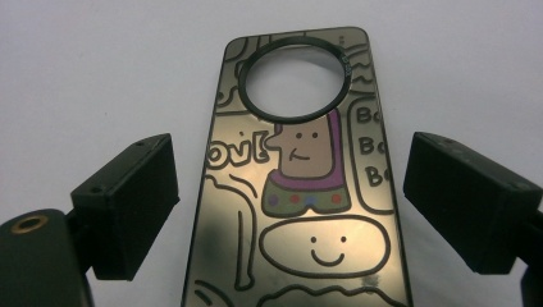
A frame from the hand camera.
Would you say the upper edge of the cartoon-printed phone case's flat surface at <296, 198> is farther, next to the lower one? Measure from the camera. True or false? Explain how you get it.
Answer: Normal (right, down, forward): (-0.13, -0.46, -0.88)
Result: True.
